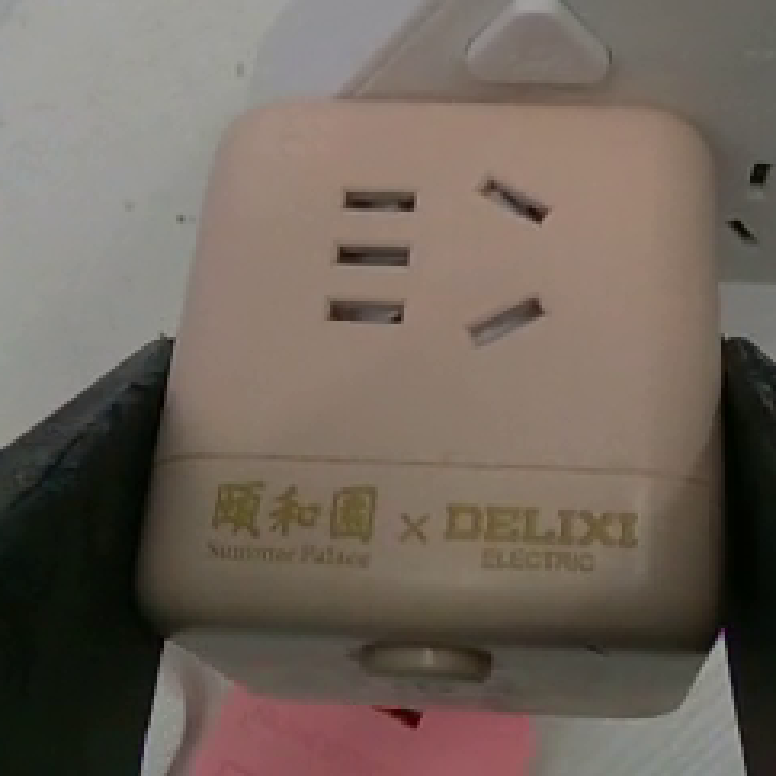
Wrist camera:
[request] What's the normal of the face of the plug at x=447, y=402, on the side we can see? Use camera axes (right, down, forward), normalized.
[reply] x=-0.11, y=-0.35, z=-0.93
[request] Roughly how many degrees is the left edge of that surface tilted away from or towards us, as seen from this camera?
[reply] Away by 4°.
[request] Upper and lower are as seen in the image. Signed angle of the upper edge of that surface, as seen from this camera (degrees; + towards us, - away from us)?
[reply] -20
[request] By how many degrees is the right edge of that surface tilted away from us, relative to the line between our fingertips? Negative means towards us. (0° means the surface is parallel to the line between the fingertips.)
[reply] -2
